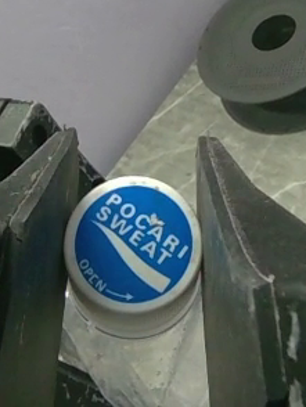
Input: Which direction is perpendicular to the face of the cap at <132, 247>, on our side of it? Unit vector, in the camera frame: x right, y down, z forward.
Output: (0.00, -0.26, -0.97)
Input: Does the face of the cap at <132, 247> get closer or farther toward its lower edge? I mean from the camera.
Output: closer
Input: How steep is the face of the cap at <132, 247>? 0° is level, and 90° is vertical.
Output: 34 degrees
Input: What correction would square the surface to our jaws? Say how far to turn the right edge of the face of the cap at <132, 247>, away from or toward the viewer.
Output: turn it toward the viewer by 1 degree
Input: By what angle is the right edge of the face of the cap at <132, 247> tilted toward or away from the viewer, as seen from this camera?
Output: toward by 2 degrees
